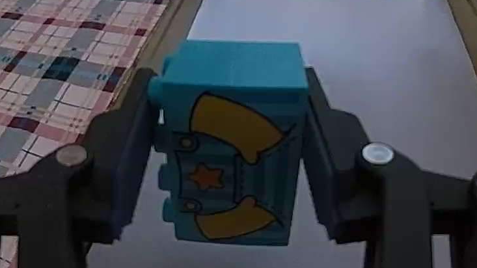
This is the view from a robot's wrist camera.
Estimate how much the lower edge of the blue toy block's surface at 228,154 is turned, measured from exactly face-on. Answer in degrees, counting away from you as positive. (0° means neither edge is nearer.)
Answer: 35
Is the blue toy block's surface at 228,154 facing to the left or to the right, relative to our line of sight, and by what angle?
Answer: 6° left
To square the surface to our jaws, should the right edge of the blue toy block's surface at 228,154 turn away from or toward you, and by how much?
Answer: turn it 6° away from me
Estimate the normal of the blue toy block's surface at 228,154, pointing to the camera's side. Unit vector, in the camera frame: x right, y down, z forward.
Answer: (-0.06, 0.53, -0.85)
